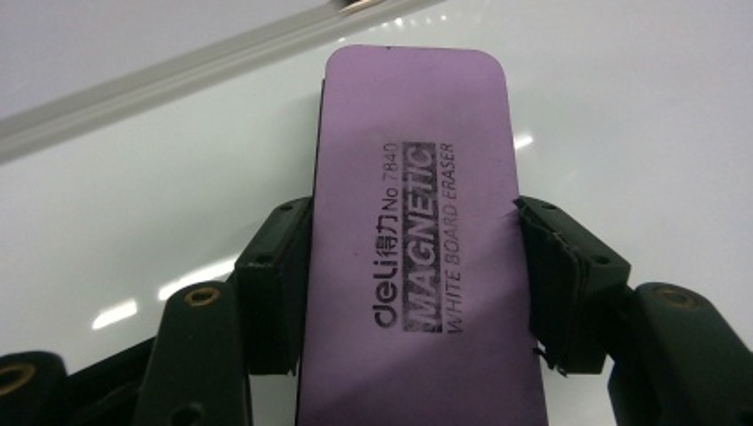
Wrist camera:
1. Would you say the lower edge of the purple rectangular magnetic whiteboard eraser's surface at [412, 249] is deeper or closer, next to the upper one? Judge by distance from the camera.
Closer
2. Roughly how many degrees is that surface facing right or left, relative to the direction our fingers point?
Right by 4 deg
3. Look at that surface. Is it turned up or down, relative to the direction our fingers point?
Up
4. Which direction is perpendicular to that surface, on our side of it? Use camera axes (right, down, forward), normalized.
[0.05, -0.35, -0.94]
